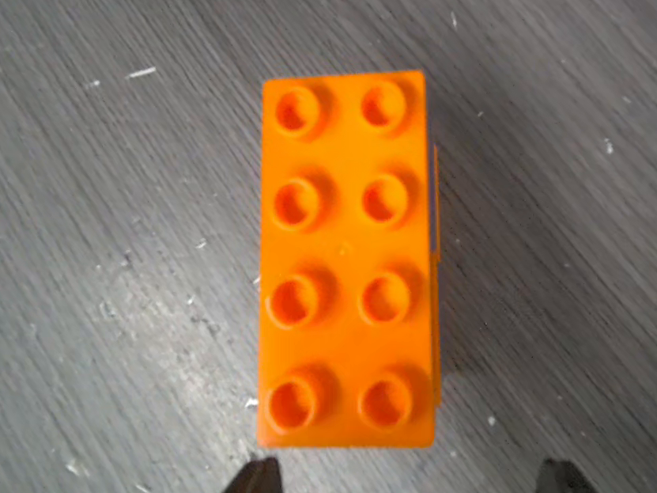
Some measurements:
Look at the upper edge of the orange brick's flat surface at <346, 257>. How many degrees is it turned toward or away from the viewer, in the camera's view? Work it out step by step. Normal (right, down, forward): x=-0.24, y=-0.06, z=-0.97
Result: 3 deg away
